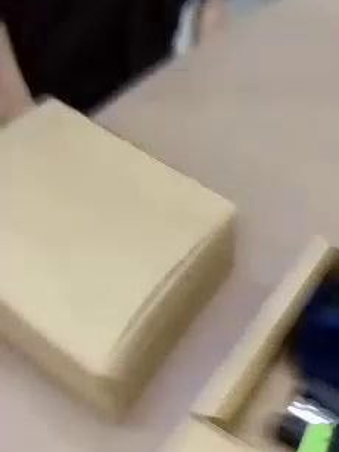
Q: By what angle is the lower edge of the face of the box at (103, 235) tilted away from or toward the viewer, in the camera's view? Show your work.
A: Normal (right, down, forward): (-0.03, -0.65, -0.76)
Result: 40 degrees toward
